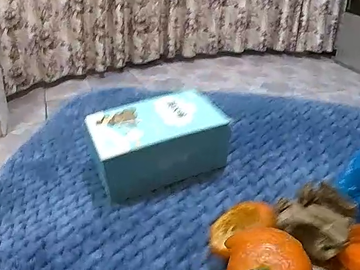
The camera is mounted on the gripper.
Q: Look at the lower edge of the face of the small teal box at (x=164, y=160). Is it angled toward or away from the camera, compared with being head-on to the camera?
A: Away
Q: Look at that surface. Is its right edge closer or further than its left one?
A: Further
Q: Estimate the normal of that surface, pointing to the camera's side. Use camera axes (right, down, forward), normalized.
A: x=0.41, y=0.41, z=-0.82
